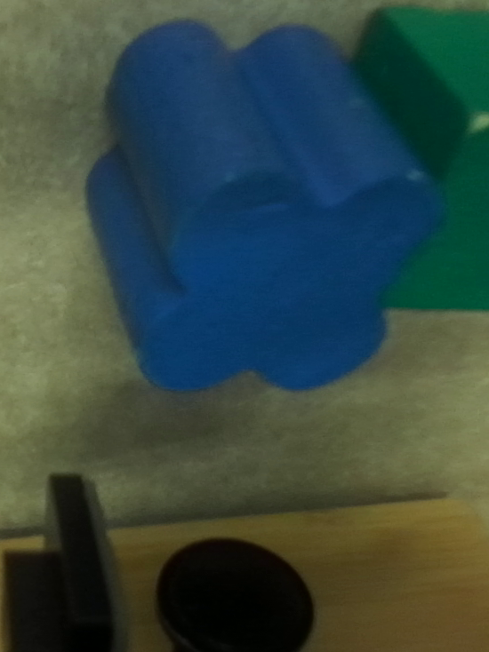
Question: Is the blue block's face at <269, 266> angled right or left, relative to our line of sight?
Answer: right

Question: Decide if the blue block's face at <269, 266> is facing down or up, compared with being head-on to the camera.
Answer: down

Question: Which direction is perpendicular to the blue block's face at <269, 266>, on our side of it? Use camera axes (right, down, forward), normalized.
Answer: [0.28, 0.67, -0.69]

